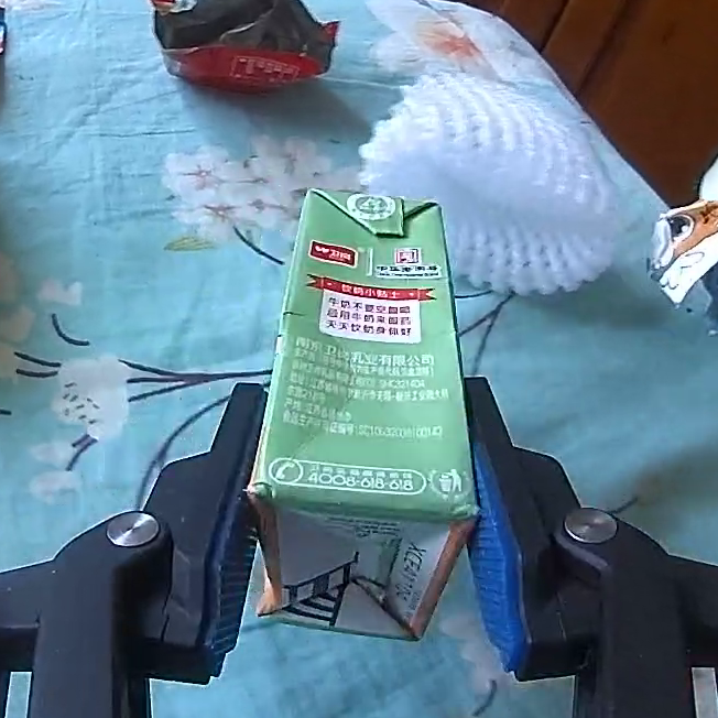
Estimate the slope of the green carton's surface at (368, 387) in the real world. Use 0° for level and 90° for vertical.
12 degrees.
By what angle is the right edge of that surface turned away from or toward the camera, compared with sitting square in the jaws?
4 degrees away.
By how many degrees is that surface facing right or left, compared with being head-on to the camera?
7 degrees right.
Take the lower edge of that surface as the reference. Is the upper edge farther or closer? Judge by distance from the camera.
Farther.
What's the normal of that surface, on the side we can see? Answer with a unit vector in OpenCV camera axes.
[0.08, -0.65, -0.76]
